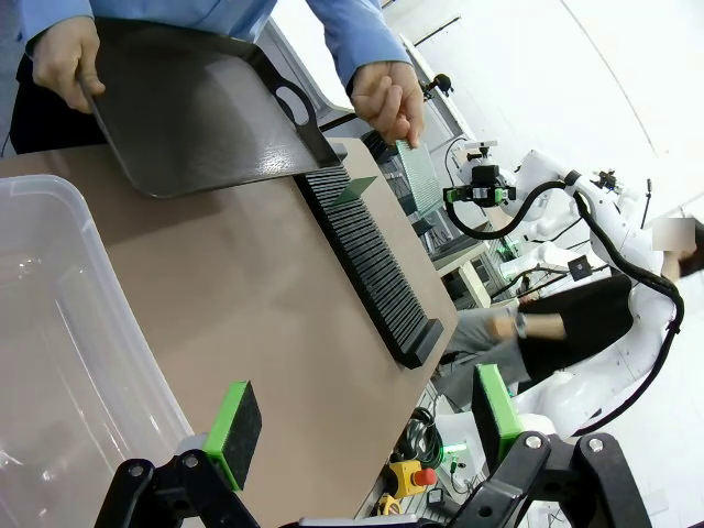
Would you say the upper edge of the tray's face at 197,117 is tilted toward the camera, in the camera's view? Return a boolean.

false

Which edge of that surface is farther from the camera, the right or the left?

right

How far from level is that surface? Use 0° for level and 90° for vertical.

2 degrees

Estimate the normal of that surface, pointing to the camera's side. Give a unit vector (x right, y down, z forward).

x=0.77, y=-0.42, z=-0.47

